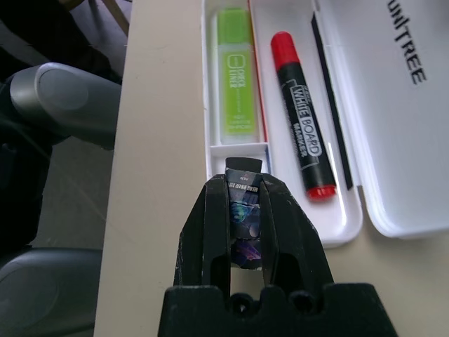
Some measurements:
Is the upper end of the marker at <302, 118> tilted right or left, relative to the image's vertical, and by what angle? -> 14° left
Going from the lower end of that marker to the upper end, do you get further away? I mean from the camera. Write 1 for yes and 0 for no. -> 1
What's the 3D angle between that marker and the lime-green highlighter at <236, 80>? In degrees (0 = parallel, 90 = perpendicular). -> 6°
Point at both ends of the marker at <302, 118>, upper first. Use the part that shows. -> <280, 32> and <323, 200>
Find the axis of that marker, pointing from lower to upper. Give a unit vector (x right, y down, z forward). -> x=-0.12, y=-0.93, z=0.35
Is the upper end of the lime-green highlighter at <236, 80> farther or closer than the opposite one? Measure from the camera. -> Farther
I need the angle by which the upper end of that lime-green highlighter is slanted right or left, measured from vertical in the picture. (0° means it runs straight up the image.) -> 2° left
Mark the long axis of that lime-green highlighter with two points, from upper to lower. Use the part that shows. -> <234, 8> and <238, 143>
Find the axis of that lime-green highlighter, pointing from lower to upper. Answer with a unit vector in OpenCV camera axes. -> x=-0.01, y=-0.94, z=0.33
